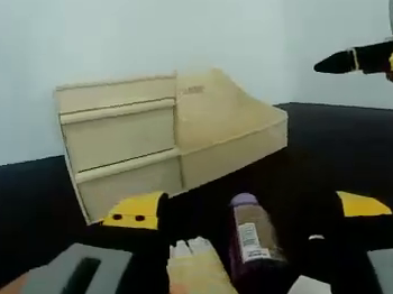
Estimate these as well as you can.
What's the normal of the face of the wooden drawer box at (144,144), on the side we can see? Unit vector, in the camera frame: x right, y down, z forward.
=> (0.55, 0.25, -0.80)
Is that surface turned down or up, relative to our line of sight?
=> Down
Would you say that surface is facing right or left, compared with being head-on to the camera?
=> Right
